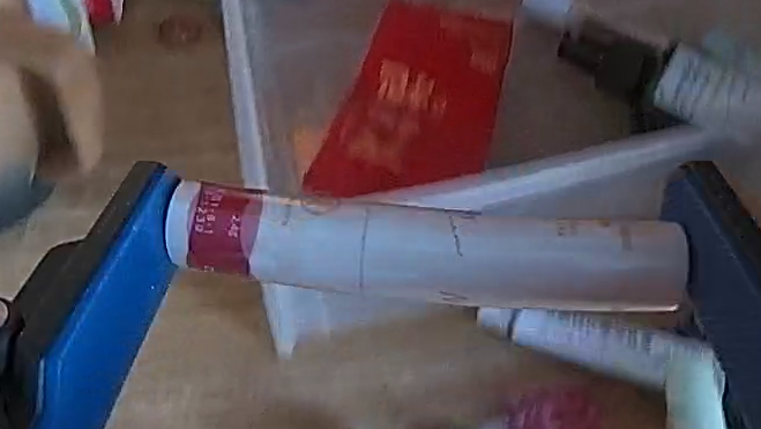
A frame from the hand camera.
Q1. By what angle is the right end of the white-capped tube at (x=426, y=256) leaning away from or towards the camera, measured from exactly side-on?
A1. 0°.

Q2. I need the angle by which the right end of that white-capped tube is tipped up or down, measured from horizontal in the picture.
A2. 5° down.

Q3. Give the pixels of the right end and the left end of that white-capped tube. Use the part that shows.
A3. (x=687, y=268) and (x=166, y=219)

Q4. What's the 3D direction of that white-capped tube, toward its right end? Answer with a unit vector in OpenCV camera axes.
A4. [0.99, 0.11, -0.07]

